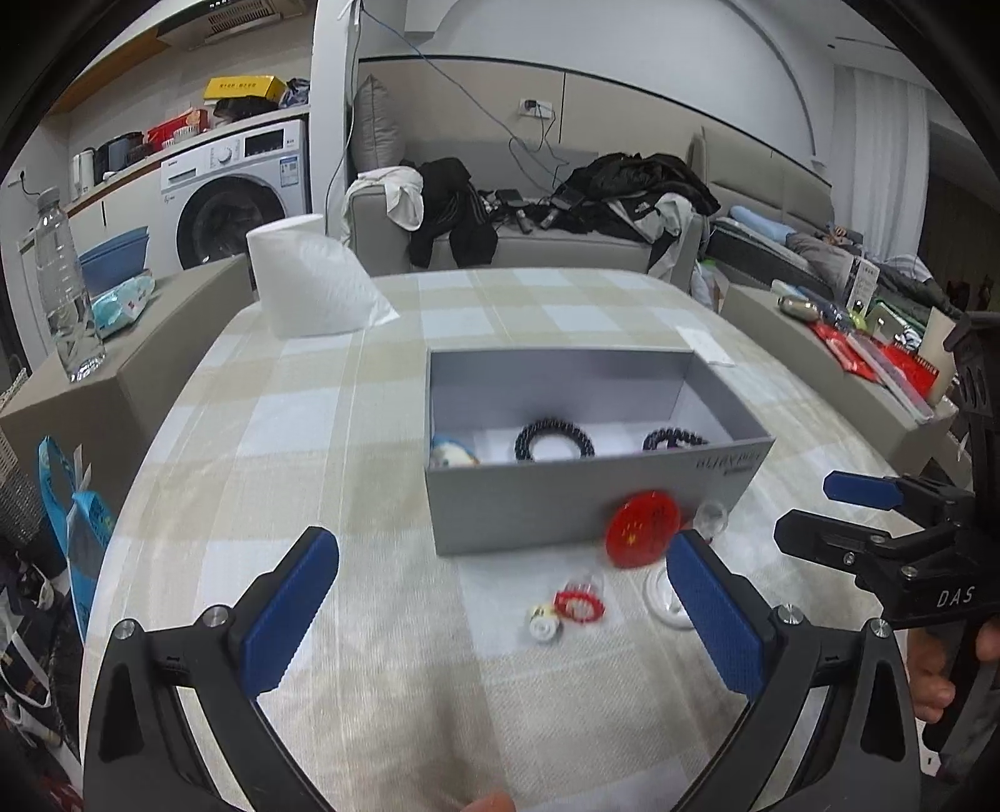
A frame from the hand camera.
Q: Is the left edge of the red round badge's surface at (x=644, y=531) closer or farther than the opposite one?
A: closer
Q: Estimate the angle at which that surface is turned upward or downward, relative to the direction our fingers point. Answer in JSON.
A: {"direction": "up", "degrees": 4}
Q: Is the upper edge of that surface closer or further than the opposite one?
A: closer
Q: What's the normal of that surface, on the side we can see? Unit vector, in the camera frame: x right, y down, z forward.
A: (0.14, 0.14, -0.98)
